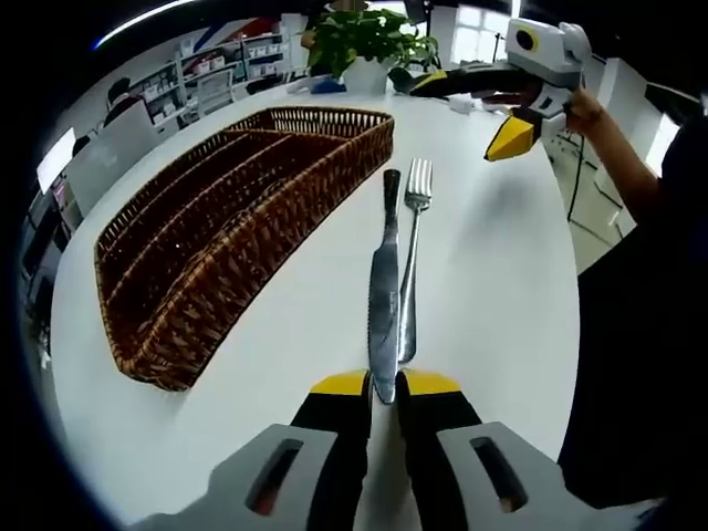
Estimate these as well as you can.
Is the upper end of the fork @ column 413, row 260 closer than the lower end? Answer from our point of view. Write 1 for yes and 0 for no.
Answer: 0
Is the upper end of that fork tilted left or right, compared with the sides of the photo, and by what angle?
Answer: Right by 5°
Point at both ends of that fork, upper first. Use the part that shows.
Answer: column 419, row 158 and column 401, row 362
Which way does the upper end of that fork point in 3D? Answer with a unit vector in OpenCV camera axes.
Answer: x=0.22, y=-0.79, z=0.58
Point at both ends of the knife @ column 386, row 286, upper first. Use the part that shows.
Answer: column 392, row 169 and column 378, row 402
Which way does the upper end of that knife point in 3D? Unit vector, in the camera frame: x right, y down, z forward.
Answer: x=0.13, y=-0.78, z=0.61
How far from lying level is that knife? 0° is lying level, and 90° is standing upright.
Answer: 0°
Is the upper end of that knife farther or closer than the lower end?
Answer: Farther
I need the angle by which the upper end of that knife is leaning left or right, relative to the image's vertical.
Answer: Right by 3°
